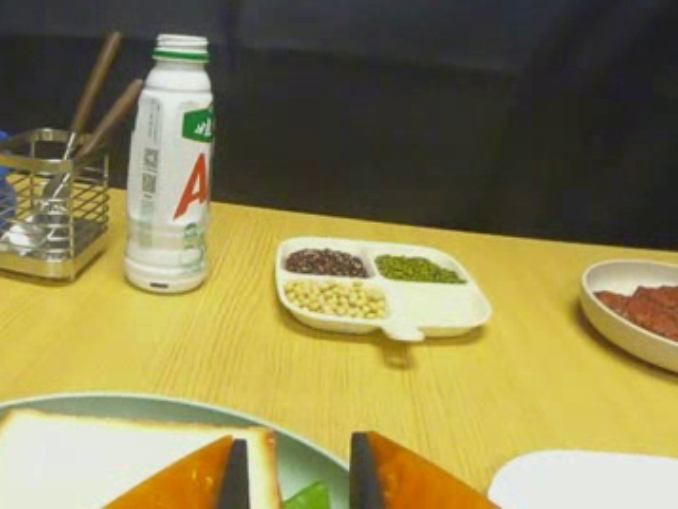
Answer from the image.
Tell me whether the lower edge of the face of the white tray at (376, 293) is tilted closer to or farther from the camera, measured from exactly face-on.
closer to the camera
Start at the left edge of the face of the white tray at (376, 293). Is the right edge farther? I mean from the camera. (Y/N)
Y
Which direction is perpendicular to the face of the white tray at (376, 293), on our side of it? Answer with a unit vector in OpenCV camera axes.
[0.14, -0.92, -0.37]
